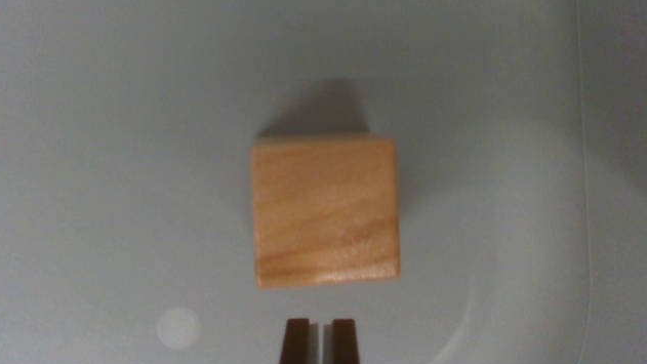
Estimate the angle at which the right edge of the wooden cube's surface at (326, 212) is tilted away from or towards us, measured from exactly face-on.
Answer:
away by 6 degrees
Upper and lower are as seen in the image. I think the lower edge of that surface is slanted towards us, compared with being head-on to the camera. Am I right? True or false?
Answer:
false
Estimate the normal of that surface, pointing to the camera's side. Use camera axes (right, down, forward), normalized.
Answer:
[0.10, 0.15, -0.98]
